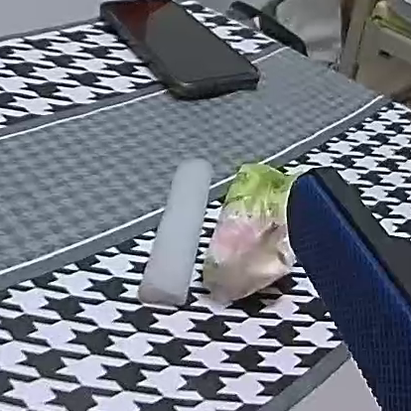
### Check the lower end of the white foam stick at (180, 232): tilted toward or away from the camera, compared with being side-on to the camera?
toward the camera

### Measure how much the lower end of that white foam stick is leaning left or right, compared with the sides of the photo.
15 deg left

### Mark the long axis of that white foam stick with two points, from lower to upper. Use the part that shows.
(159, 305) and (198, 158)

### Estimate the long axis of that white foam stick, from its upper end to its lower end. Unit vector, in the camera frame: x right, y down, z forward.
(-0.12, 0.63, -0.77)

